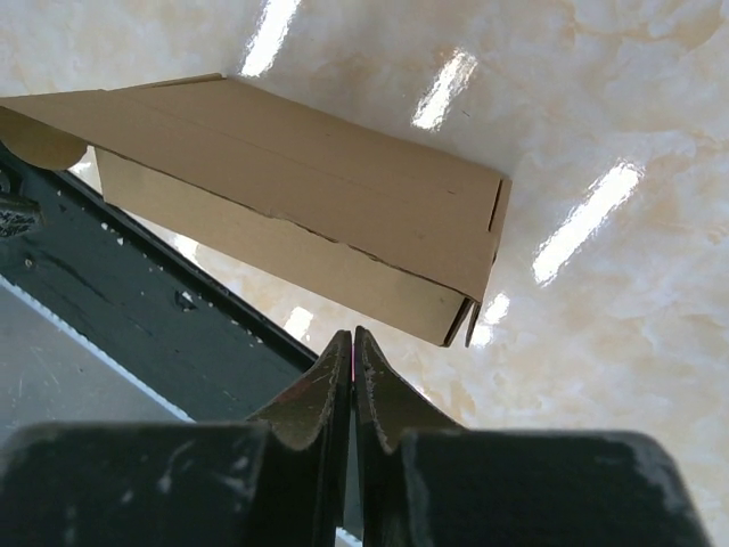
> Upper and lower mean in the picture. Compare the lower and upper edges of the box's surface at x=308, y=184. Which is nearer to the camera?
Lower.
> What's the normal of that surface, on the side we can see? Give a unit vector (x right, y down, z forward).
x=0.25, y=-0.82, z=-0.51
